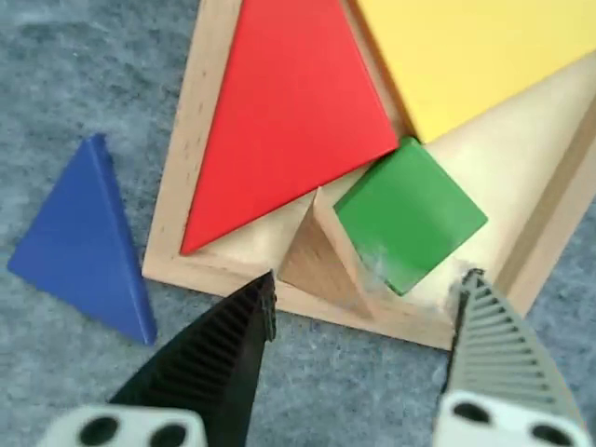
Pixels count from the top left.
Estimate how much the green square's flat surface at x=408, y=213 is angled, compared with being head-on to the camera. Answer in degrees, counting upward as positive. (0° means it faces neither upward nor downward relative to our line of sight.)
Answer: -18
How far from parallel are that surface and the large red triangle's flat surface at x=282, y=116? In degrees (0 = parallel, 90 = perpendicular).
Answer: 1°
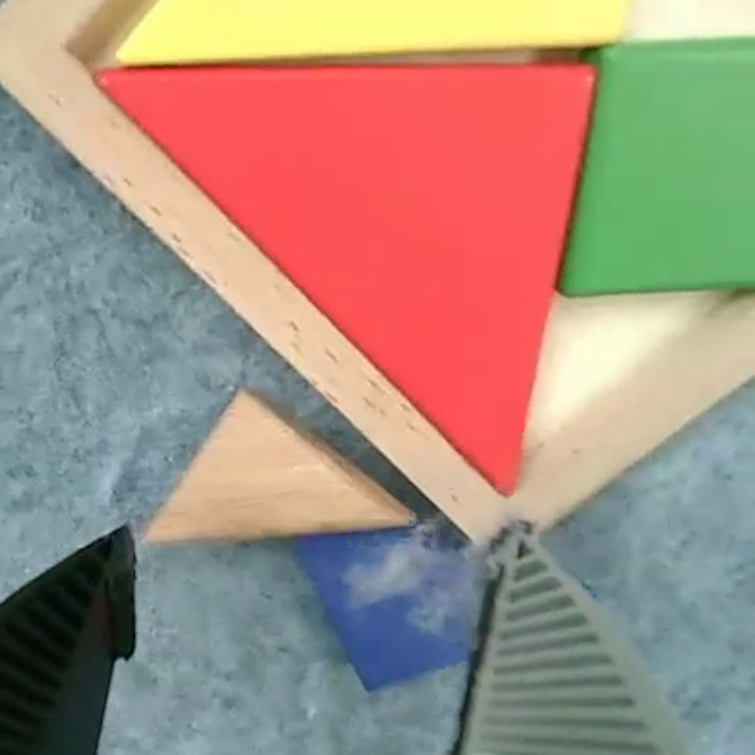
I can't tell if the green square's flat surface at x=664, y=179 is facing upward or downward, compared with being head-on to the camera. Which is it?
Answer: downward
